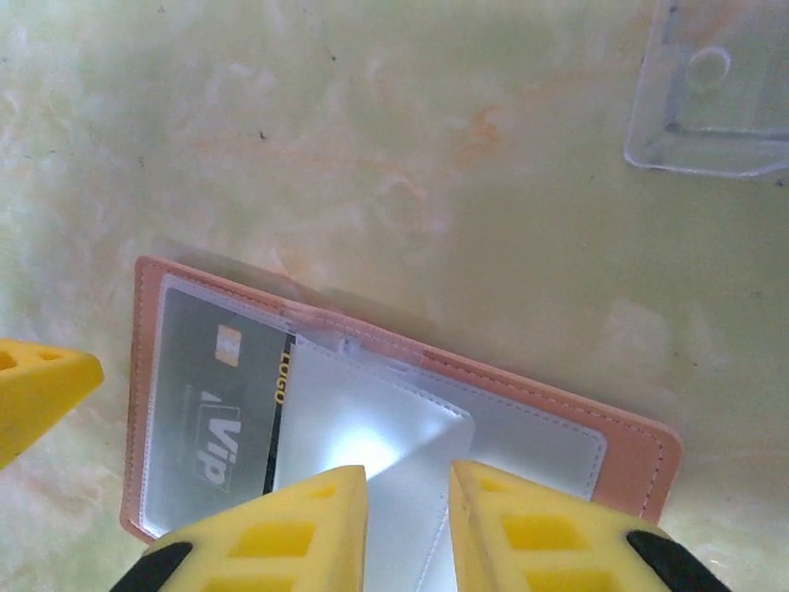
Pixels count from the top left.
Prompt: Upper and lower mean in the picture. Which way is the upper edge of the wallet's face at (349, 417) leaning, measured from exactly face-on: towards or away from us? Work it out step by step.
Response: Normal (right, down, forward): (-0.43, 0.09, -0.90)
Result: towards

